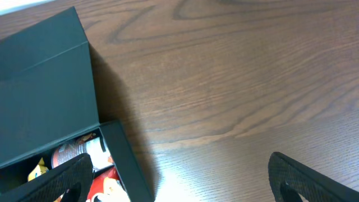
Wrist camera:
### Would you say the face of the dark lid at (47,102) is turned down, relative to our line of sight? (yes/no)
no

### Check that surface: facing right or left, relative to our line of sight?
left

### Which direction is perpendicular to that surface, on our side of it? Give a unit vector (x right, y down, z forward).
(-0.23, -0.39, -0.89)

